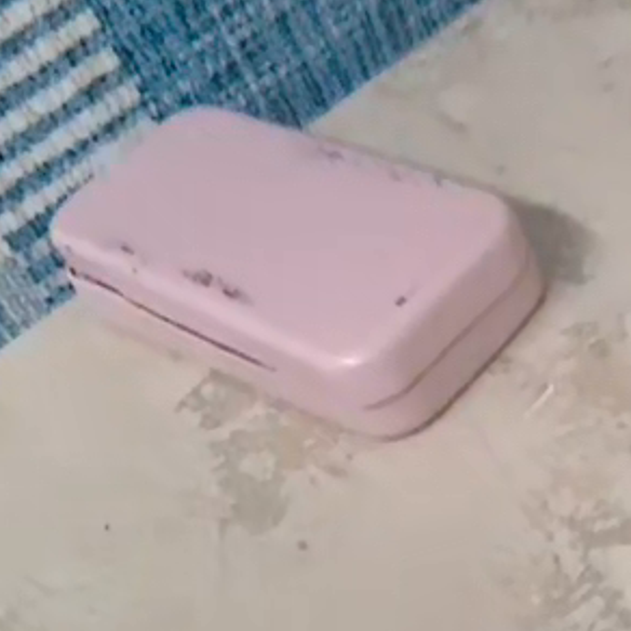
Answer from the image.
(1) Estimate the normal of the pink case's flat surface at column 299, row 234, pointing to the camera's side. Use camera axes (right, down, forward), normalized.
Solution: (-0.40, -0.75, -0.53)
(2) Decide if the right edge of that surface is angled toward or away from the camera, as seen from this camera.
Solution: toward
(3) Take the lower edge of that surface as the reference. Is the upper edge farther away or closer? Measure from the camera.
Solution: farther away
